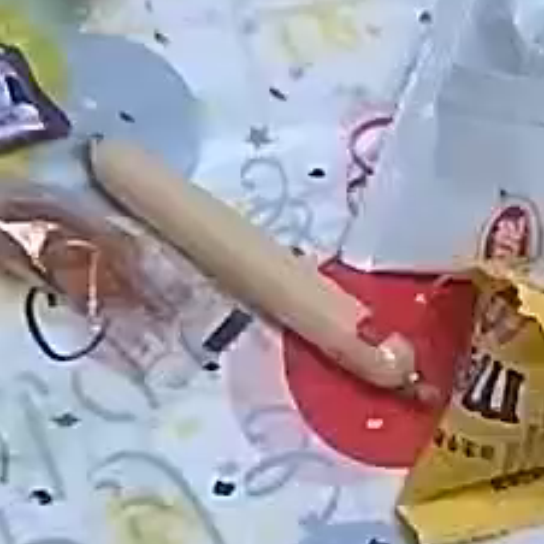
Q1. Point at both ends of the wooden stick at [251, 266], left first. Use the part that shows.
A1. [88, 143] and [414, 389]

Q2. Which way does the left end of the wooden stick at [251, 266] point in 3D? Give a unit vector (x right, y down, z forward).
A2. (-0.75, -0.57, 0.33)

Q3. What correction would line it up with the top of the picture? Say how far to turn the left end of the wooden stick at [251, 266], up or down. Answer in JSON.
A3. {"turn": "down", "degrees": 37}

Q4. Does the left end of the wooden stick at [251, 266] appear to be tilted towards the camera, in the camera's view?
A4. no

